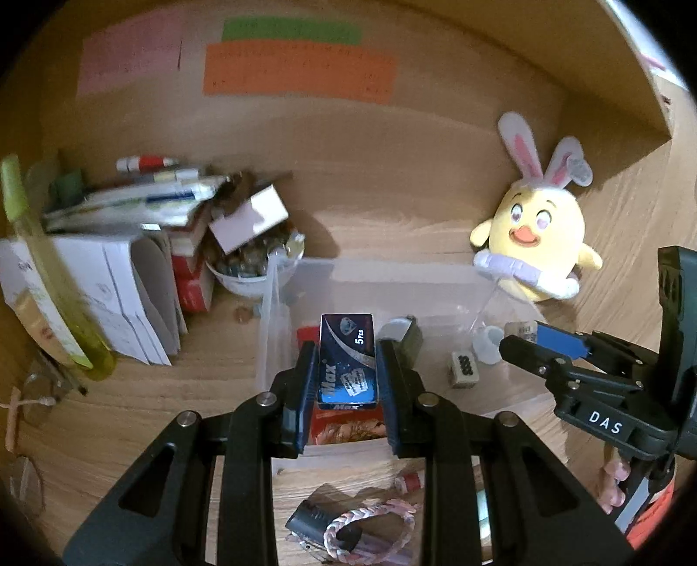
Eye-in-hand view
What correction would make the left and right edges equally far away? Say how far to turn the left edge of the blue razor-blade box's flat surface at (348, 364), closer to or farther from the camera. turn it 3° farther from the camera
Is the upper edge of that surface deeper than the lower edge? yes
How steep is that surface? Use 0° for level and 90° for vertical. 12°
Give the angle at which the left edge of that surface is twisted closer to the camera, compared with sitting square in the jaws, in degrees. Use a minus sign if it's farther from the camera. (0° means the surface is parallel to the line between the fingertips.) 1
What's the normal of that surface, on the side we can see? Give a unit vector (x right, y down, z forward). x=0.04, y=-0.64, z=-0.77
